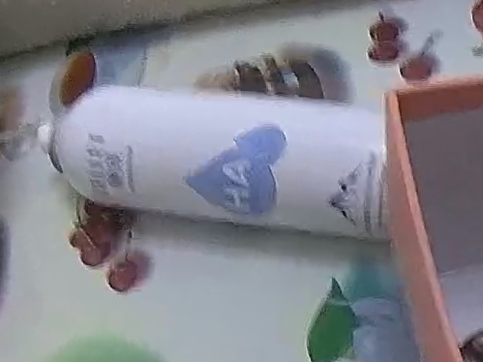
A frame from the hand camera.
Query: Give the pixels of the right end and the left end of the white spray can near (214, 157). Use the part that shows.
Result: (394, 182) and (40, 136)
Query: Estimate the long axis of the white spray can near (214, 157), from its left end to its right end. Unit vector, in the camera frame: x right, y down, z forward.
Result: (0.93, 0.13, -0.36)
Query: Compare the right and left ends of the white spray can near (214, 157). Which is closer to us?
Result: the right end
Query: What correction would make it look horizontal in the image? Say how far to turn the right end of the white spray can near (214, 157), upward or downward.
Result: turn it upward by 7 degrees
